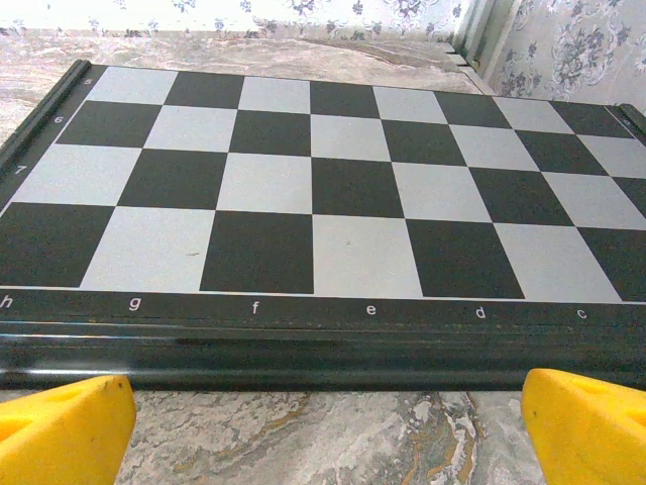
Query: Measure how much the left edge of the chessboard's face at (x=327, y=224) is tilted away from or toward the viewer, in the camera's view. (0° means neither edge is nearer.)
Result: toward by 8 degrees
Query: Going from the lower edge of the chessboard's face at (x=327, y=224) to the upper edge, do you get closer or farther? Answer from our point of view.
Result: farther
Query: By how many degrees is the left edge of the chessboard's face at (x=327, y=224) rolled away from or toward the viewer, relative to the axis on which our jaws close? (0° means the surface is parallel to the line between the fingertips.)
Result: toward by 7 degrees
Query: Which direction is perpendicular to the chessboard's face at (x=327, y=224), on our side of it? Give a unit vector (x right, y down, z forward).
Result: (0.10, -0.66, -0.75)
